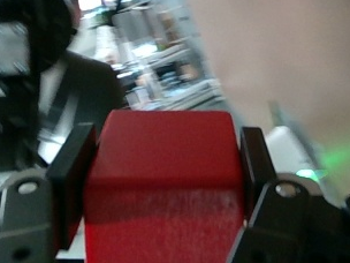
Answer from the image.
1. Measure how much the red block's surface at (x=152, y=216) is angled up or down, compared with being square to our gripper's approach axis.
1° up.
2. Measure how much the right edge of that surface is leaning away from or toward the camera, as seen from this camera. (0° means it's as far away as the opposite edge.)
3° toward the camera.
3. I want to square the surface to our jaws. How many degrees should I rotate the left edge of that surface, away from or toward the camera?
Turn it 2° away from the camera.
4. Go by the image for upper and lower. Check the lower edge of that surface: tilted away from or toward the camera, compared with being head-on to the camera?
Away from the camera.
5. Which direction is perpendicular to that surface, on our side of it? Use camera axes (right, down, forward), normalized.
[-0.01, 0.39, -0.92]
